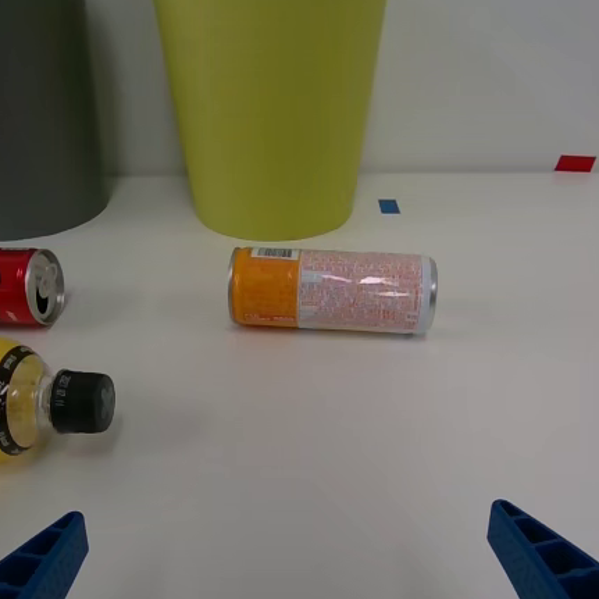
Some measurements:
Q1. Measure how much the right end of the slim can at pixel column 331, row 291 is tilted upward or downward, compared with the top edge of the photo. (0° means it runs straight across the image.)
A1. 3 degrees down

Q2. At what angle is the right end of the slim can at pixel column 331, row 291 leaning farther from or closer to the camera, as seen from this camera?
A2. 1 degree closer

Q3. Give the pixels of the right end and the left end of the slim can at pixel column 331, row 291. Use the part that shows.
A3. column 436, row 296 and column 228, row 285

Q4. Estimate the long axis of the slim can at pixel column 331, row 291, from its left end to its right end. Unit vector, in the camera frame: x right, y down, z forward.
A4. [1.00, 0.06, -0.07]

